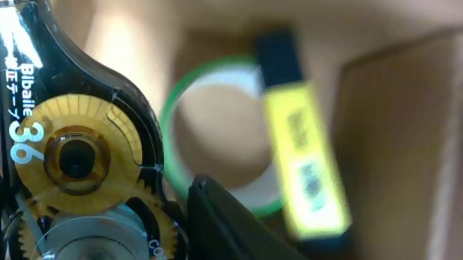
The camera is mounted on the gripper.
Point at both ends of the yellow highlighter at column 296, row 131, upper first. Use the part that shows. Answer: column 272, row 33 and column 323, row 240
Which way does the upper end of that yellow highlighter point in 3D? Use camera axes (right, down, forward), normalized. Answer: (-0.18, -0.98, -0.01)
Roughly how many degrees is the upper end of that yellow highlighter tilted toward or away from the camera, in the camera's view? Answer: toward the camera by 2 deg
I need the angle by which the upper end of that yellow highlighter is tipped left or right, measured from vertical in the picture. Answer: left by 14 deg
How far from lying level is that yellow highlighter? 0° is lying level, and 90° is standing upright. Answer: 0 deg
